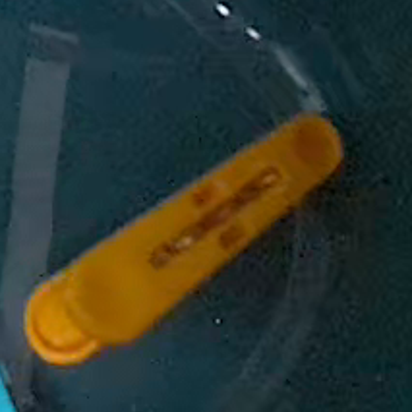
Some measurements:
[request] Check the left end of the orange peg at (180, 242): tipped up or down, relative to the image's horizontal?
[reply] Down
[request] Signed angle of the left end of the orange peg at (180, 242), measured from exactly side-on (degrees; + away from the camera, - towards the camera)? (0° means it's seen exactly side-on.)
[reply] -15
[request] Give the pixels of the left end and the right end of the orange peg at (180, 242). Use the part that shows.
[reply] (34, 350) and (335, 129)
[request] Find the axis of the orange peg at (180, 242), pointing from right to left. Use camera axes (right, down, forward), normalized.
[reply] x=-0.78, y=0.56, z=-0.28
